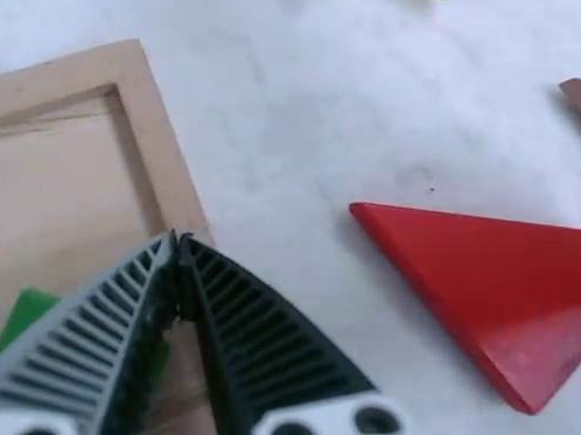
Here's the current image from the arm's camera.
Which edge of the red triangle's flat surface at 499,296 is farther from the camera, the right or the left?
Right.
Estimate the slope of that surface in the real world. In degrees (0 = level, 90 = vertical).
1°.
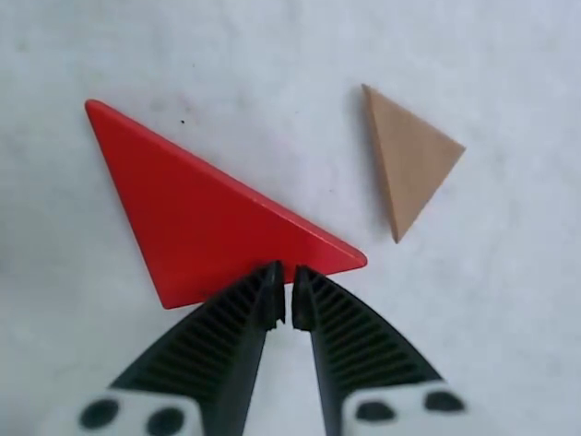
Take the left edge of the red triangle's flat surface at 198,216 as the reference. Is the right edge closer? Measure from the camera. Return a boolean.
True
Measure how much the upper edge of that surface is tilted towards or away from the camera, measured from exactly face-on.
19° towards.
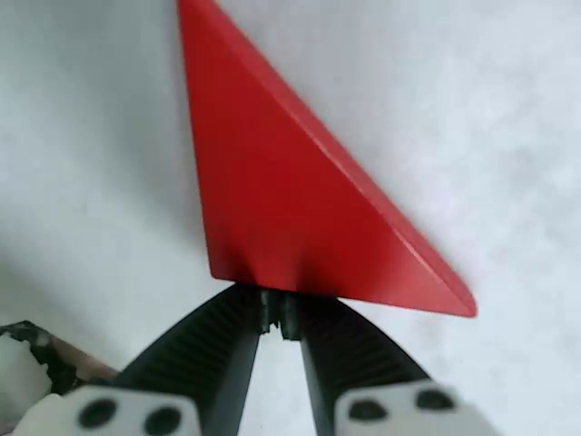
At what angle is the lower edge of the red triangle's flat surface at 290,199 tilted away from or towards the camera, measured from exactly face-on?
34° away.
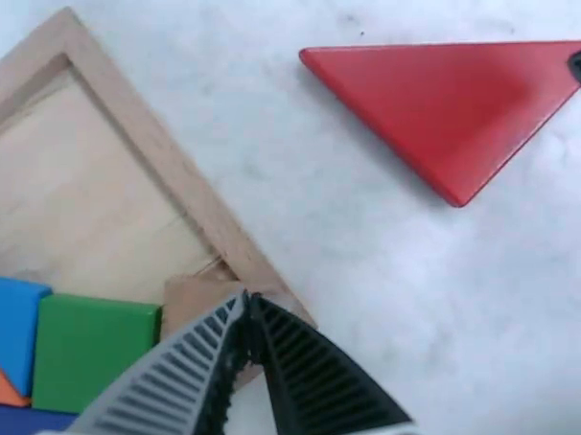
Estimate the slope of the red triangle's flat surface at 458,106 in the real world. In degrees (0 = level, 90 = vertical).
1°.
